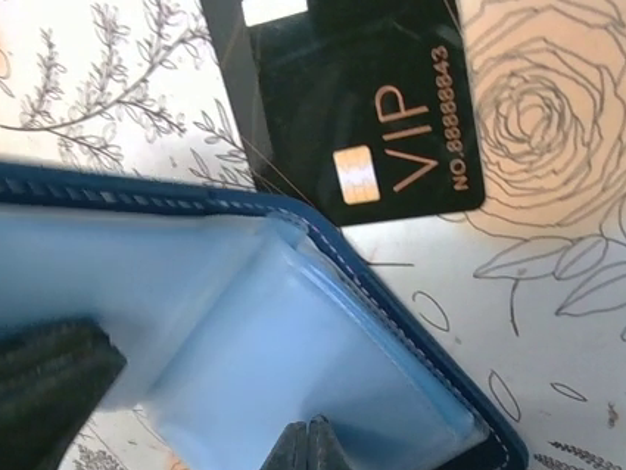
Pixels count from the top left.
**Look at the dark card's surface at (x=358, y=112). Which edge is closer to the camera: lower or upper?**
the upper edge

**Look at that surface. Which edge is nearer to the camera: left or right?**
the right edge

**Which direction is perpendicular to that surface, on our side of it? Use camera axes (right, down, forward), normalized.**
x=-0.53, y=0.31, z=-0.79

